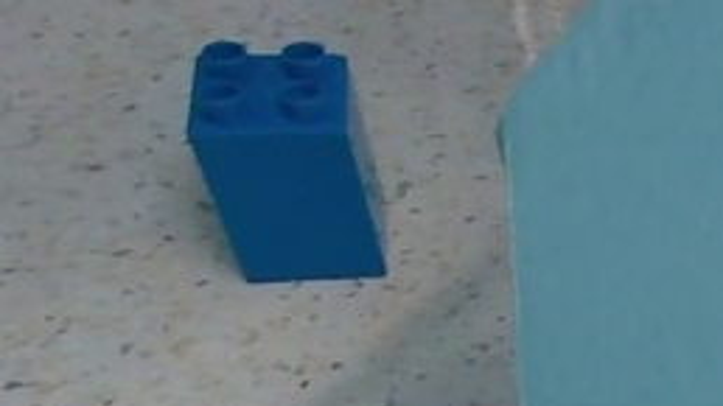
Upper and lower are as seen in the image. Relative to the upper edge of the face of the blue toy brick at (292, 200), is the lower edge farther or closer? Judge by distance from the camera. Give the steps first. Normal (right, down, forward): [-0.03, 0.57, -0.82]
Result: farther
